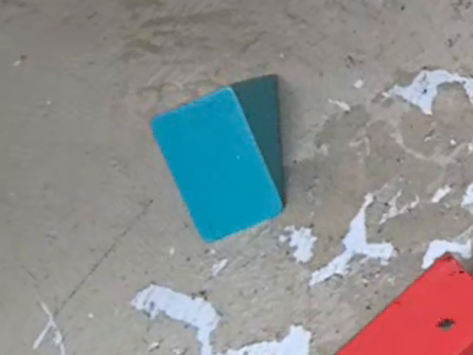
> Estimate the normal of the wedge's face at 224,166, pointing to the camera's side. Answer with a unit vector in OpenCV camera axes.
(-0.35, 0.16, -0.92)
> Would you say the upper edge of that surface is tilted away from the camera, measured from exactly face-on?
no
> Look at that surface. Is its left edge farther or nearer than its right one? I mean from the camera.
farther
